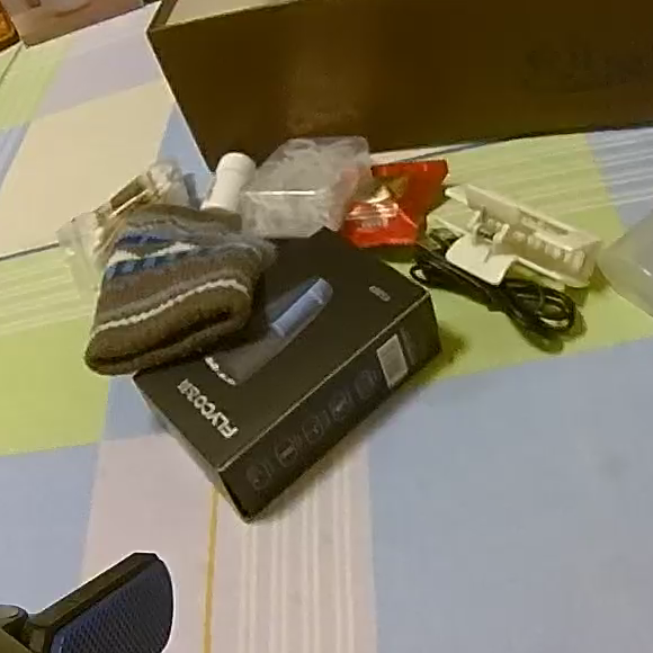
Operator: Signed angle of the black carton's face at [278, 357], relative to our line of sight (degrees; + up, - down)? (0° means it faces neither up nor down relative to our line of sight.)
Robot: 39
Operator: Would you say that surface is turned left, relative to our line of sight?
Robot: yes
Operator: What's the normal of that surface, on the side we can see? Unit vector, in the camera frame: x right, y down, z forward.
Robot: x=-0.26, y=-0.63, z=-0.73
